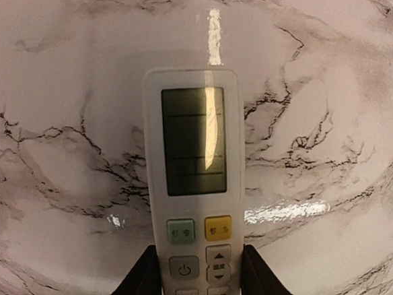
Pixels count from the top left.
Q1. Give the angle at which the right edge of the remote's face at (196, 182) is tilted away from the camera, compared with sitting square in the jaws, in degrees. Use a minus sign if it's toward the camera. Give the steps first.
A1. Normal (right, down, forward): x=0.06, y=0.10, z=-0.99
Line between the fingertips: x=1.00, y=-0.02, z=-0.03
Result: 5

